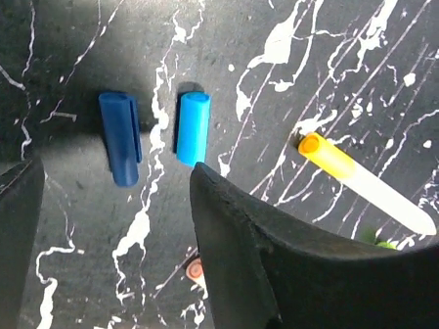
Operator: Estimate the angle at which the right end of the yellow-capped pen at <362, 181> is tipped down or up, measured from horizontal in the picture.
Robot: Down by 36 degrees
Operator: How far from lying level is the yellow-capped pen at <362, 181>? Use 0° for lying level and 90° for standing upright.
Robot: 1 degree
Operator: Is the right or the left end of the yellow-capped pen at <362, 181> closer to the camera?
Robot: Left
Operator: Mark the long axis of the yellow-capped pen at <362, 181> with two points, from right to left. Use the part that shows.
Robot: <434, 234> and <303, 138>
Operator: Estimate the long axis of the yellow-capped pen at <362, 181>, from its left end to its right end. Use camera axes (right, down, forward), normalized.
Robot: x=0.65, y=0.38, z=0.66
